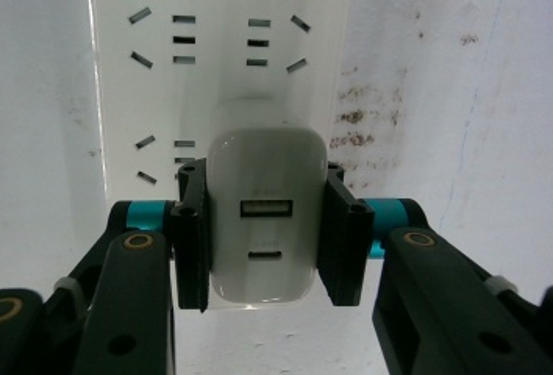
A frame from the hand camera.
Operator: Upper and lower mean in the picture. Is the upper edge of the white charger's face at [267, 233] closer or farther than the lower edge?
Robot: Closer
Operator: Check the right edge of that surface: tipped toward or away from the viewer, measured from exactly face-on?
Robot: Away
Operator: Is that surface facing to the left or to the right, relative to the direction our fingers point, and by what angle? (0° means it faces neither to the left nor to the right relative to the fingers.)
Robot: Right by 2 deg
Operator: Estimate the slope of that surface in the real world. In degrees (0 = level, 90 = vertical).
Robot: 4 deg
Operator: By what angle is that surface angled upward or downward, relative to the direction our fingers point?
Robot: 0 deg
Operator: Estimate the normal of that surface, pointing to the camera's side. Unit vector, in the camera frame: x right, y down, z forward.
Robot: [0.19, 0.31, -0.93]
